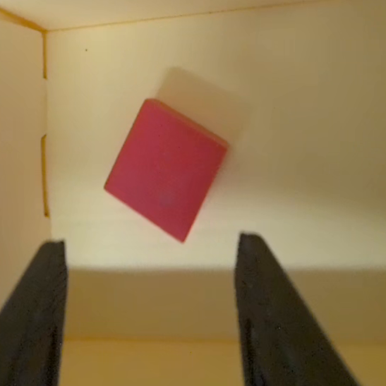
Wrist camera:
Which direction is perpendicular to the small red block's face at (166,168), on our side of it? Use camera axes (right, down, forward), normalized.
x=0.00, y=0.15, z=-0.99
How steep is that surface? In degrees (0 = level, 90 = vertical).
6 degrees.
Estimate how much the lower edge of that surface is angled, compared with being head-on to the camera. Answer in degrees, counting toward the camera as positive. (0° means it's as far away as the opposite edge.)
-6
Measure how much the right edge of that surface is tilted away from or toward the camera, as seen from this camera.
Toward by 3 degrees.
